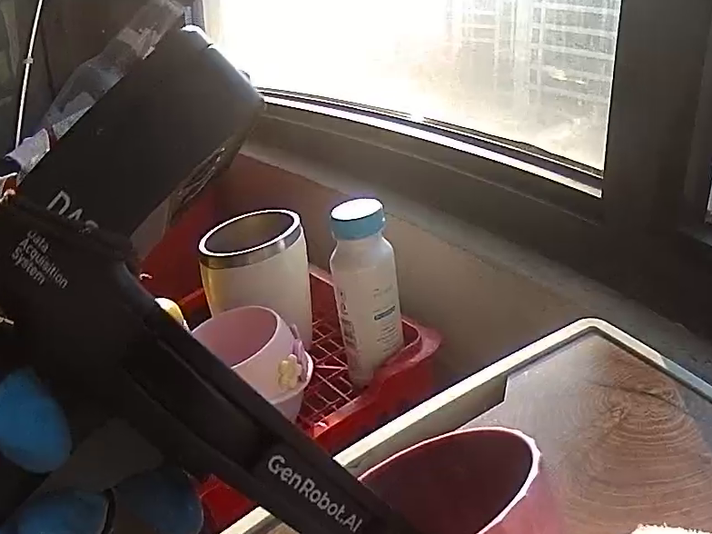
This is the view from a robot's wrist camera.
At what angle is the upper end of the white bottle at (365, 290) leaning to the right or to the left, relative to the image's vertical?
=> 7 degrees left.
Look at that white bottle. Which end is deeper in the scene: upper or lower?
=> Lower.
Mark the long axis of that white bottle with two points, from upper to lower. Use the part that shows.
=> (356, 199) and (377, 382)
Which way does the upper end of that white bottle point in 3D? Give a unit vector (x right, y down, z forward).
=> [-0.14, -0.94, -0.32]
